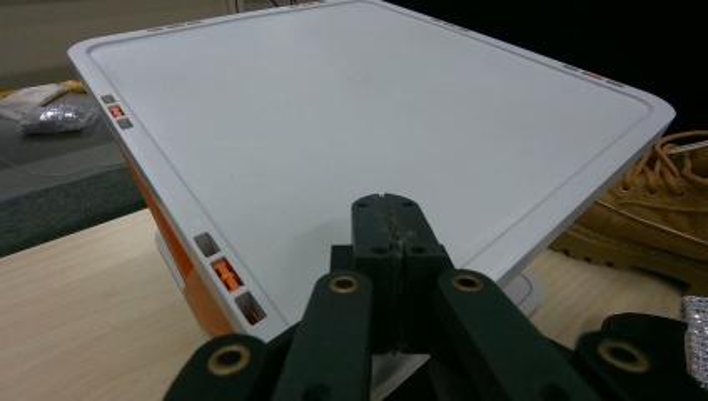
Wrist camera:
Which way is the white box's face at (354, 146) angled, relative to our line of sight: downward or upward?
up
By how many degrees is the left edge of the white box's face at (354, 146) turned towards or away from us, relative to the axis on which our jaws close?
3° towards
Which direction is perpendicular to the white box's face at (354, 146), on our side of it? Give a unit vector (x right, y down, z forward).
x=0.05, y=-0.73, z=-0.68
